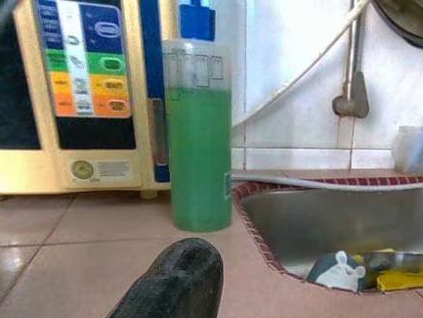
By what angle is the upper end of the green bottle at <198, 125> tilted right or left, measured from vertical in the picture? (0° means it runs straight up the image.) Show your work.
Ends: upper <193, 5>; lower <202, 231>
Result: 2° left
